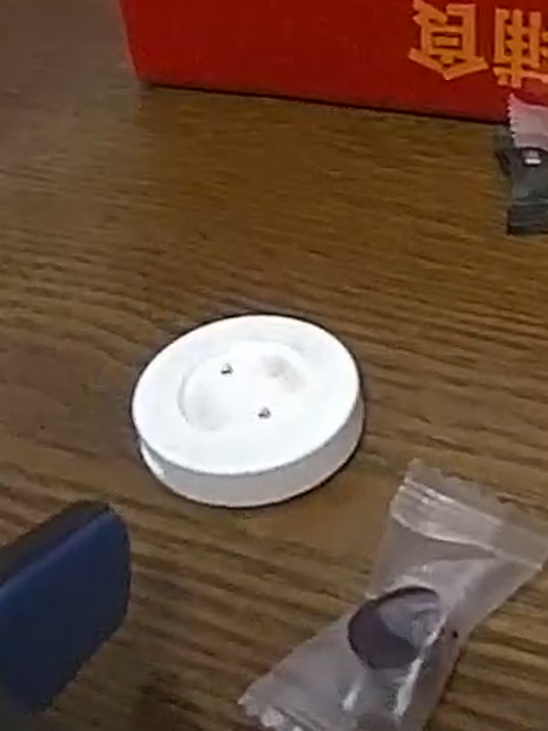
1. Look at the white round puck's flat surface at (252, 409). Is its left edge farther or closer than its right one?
farther
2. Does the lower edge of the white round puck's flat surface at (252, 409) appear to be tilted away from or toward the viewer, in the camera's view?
toward
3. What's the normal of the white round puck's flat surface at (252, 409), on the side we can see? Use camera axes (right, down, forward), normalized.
[-0.15, -0.72, -0.67]
